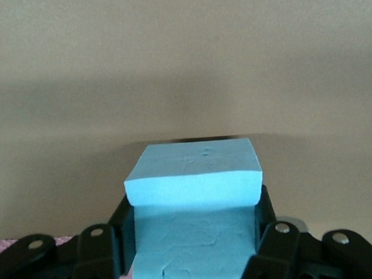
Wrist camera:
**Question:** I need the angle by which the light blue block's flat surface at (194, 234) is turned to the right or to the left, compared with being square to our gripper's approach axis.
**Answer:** 0°.

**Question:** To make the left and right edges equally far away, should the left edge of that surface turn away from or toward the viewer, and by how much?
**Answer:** Turn it 4° toward the viewer.

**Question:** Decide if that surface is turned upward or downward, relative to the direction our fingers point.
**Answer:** Up.

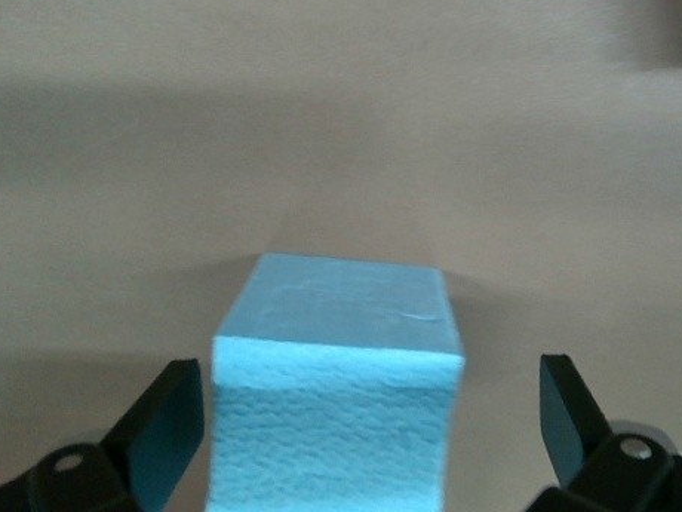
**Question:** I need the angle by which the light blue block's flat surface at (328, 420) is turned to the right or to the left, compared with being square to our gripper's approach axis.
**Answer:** 3° right.

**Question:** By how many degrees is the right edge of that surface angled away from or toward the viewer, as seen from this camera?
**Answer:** 4° toward.

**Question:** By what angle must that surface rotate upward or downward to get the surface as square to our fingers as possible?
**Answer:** Turn it 1° up.

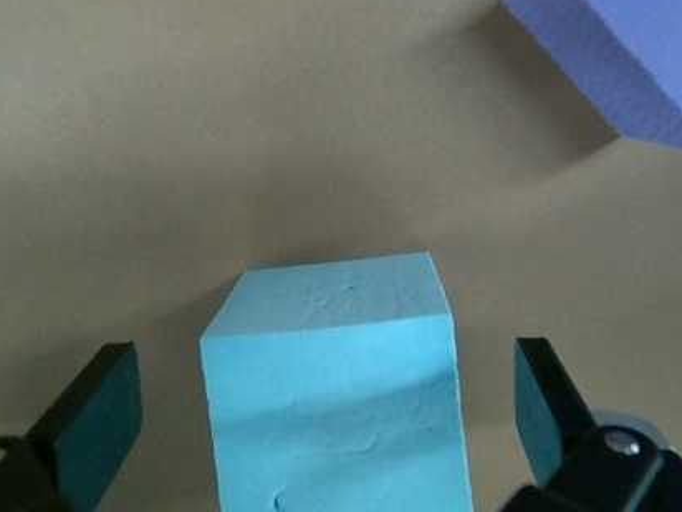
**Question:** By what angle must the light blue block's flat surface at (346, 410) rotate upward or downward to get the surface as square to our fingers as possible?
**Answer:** Turn it 7° down.

